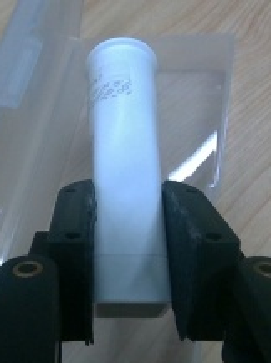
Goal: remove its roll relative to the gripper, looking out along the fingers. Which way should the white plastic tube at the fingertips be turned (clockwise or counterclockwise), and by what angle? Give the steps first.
Ends: upper (118, 38); lower (135, 317)
Axis, lower to upper (right, down, forward): x=-0.07, y=-0.92, z=0.39
Fingers: x=-0.11, y=-0.25, z=0.96
Result: turn it CW by 2°
